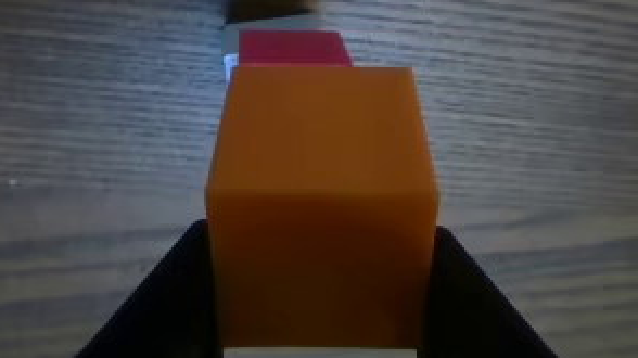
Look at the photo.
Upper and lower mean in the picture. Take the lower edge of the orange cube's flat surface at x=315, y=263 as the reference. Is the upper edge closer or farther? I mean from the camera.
closer
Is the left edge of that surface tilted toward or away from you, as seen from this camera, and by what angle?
1 deg toward
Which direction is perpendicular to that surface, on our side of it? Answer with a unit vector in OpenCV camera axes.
(0.01, 0.53, -0.85)
